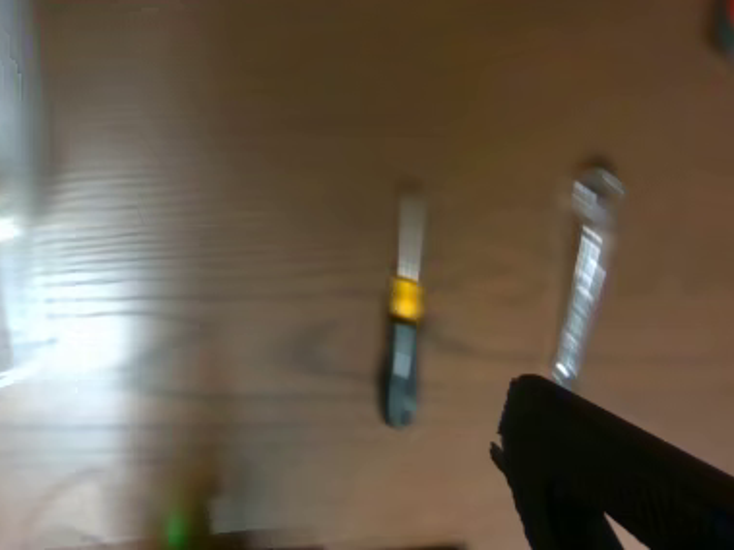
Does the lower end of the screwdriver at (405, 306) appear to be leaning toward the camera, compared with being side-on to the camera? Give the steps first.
Ends: lower (397, 427); upper (413, 190)
Axis, upper to lower (right, down, forward): x=-0.06, y=0.95, z=0.31
Result: No.
